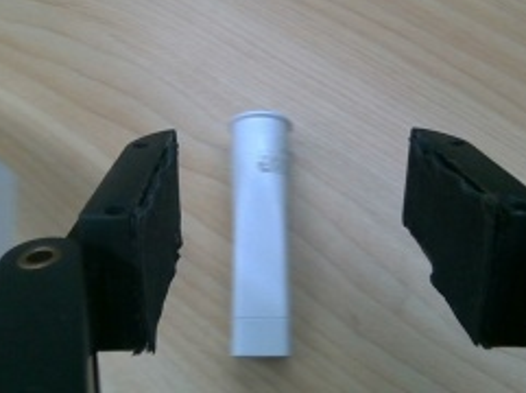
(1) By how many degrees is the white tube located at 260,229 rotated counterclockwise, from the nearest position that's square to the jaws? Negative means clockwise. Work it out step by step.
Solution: Ends: upper 261,112; lower 259,357
Axis, lower to upper (right, down, forward): x=0.01, y=-0.96, z=0.28
Fingers: x=-0.03, y=-0.42, z=0.91
Result: -1
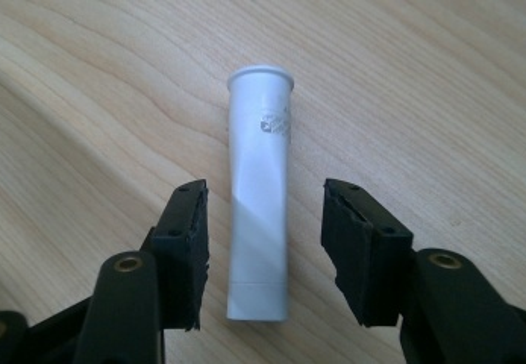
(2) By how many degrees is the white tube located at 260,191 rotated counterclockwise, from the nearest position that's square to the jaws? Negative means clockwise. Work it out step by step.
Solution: Ends: upper 261,65; lower 259,320
Axis, lower to upper (right, down, forward): x=0.00, y=-0.98, z=0.18
Fingers: x=-0.08, y=-0.29, z=0.95
Result: -1
